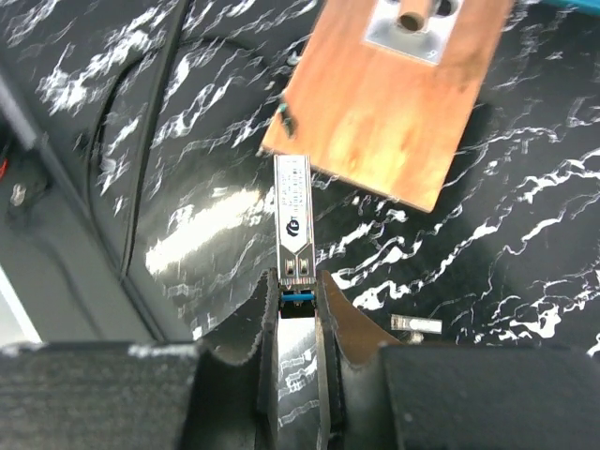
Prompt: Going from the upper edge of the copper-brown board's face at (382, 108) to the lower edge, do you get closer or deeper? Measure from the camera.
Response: closer

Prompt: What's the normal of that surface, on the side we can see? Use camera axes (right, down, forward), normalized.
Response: (-0.07, -0.14, -0.99)

